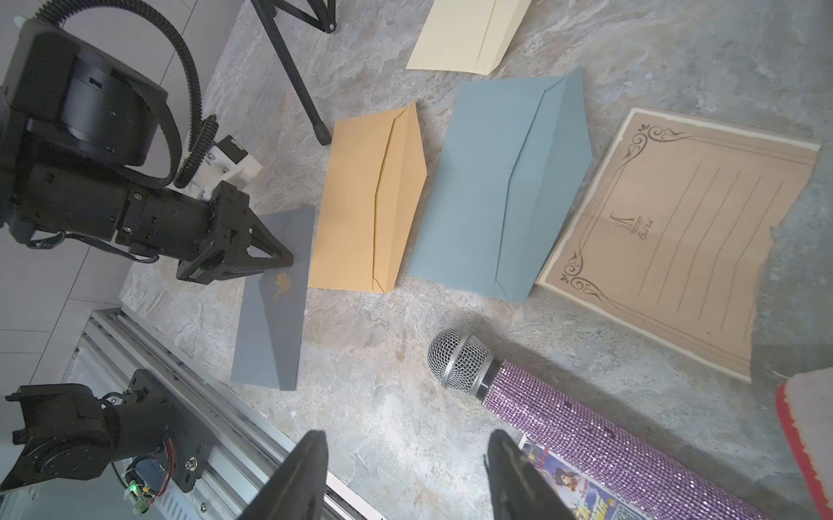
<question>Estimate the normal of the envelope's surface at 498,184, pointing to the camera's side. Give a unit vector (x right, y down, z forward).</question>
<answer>(-0.34, -0.25, -0.91)</answer>
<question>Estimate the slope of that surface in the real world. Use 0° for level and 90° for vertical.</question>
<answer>0 deg</answer>
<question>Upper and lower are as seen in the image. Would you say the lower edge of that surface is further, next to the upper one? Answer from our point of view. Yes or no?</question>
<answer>No</answer>
